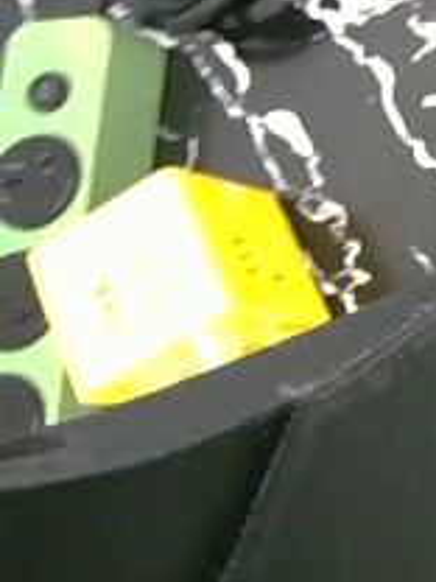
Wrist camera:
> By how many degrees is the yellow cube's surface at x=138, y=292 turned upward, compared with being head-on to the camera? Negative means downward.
9
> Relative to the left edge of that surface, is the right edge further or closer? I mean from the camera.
Closer.
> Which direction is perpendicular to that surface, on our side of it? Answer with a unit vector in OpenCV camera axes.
x=-0.60, y=-0.11, z=-0.79
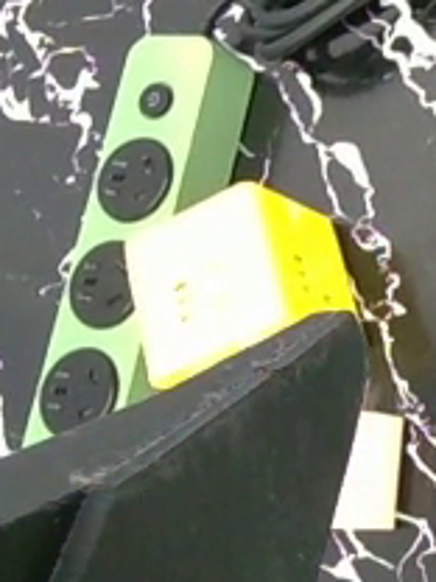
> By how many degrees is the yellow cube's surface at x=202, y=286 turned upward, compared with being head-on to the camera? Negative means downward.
15
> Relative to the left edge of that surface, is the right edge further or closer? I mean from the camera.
Closer.
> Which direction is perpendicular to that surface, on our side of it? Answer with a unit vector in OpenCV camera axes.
x=-0.59, y=-0.21, z=-0.78
